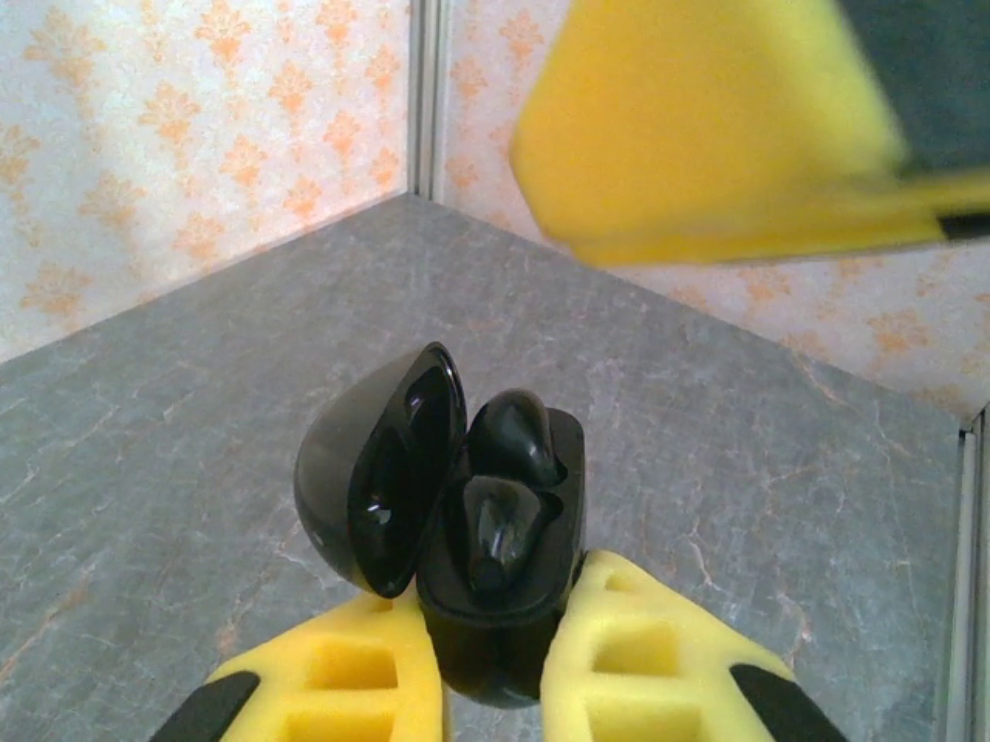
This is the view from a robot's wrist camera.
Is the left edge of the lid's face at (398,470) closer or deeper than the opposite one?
Closer.

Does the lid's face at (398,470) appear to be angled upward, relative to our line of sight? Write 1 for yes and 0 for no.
1

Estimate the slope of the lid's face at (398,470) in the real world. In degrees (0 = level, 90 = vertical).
62°.

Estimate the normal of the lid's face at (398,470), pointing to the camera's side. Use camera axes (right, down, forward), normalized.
(0.92, -0.19, -0.34)

